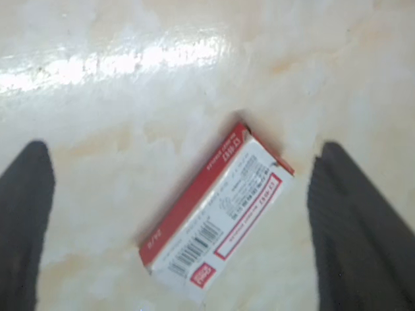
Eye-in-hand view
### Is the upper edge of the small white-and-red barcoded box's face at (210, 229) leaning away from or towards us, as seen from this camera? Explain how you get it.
Normal (right, down, forward): x=0.45, y=0.59, z=-0.67
Result: Towards.

